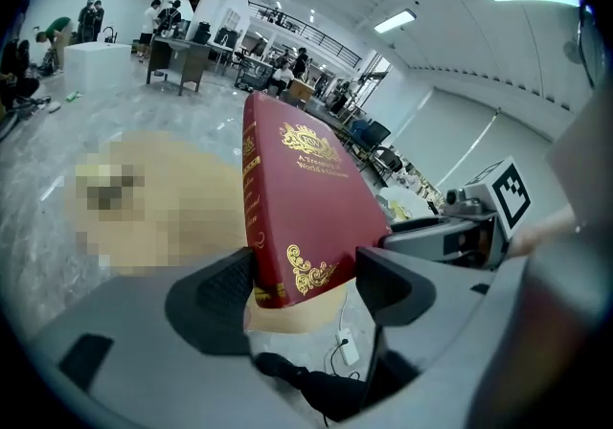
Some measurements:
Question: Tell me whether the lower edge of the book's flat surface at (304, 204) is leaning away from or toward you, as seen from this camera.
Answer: toward

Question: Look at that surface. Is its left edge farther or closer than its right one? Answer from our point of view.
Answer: closer

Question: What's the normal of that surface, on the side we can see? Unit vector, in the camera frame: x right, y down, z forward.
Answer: x=0.54, y=-0.42, z=-0.73

